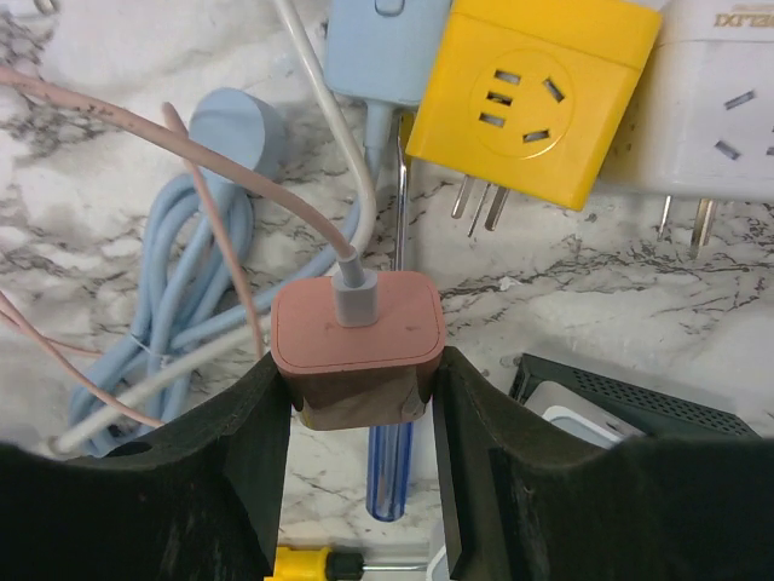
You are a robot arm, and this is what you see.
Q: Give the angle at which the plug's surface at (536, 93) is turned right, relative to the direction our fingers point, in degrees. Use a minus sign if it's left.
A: -11
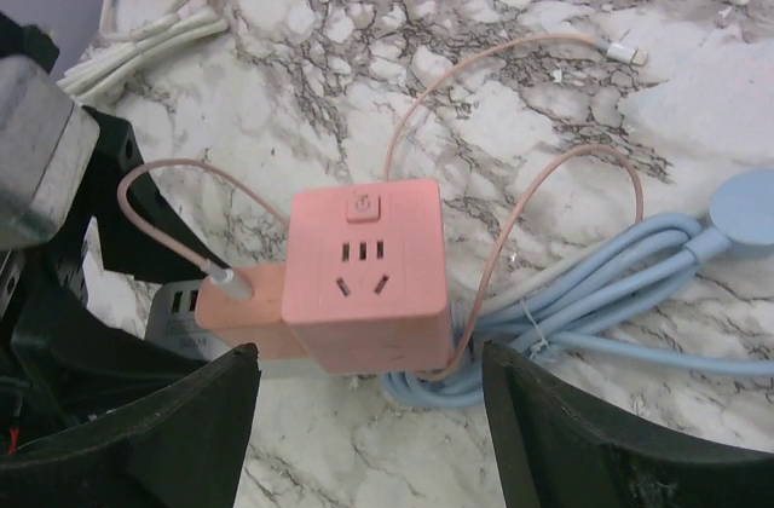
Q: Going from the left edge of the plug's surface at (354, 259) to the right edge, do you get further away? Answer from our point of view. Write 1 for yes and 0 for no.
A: 0
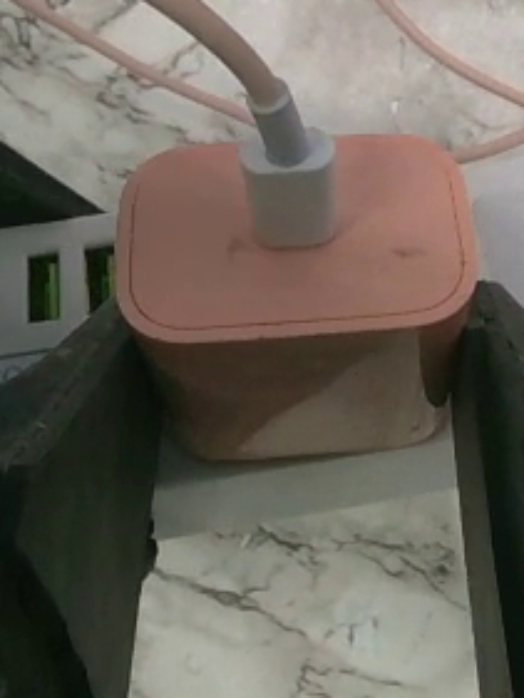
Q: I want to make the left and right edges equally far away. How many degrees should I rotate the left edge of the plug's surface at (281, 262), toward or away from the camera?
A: Turn it 5° toward the camera
